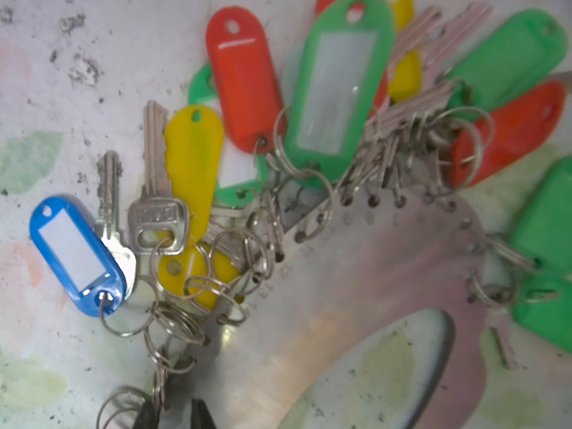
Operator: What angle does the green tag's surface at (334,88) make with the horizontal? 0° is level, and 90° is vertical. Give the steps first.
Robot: Normal (right, down, forward): [-0.02, 0.29, -0.96]
Up: [0.37, -0.01, -0.93]
Result: 29 degrees
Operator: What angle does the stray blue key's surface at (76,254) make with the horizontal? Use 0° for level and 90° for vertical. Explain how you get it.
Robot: Normal (right, down, forward): [0.37, -0.05, -0.93]
Up: [0.37, -0.01, -0.93]
Result: 2 degrees
